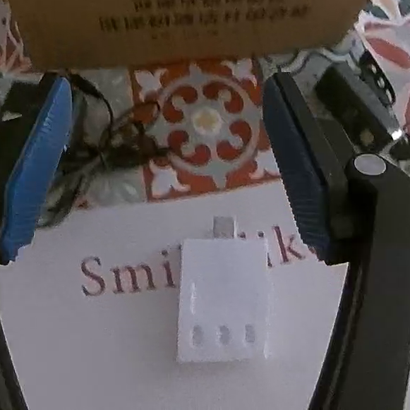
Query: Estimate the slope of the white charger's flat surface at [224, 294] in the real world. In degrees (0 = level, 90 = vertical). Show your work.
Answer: Normal (right, down, forward): [0.12, -0.20, -0.97]
Up: [0.11, -0.22, -0.97]
Result: 1 degree.
